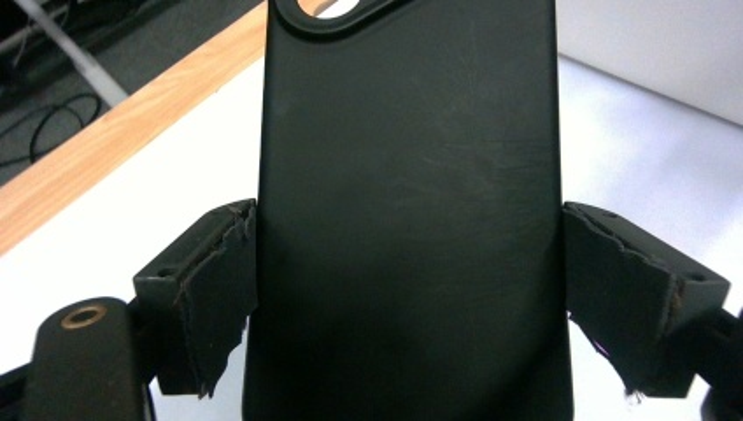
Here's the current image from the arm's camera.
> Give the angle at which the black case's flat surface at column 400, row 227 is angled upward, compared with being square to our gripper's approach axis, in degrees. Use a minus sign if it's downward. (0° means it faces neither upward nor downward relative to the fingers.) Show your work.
Normal (right, down, forward): (0.00, -0.10, -0.99)
Fingers: (0.00, -0.30, 0.95)
Result: 23
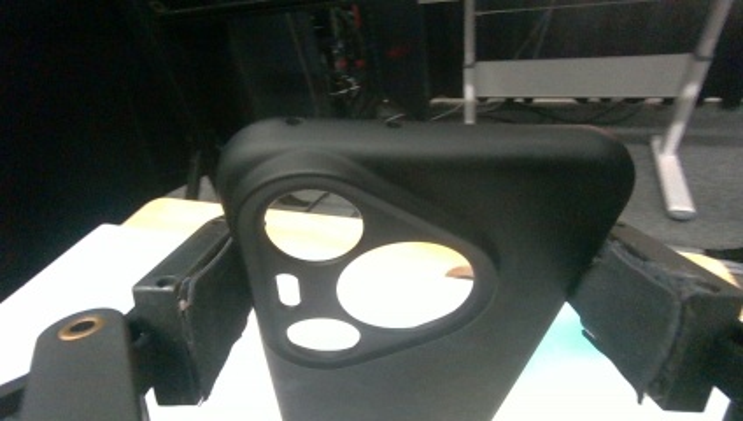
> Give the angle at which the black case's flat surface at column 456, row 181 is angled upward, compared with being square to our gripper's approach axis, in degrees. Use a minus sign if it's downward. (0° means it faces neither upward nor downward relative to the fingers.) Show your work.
Normal (right, down, forward): (0.03, 0.52, -0.86)
Fingers: (-0.01, -0.31, 0.95)
Result: -13
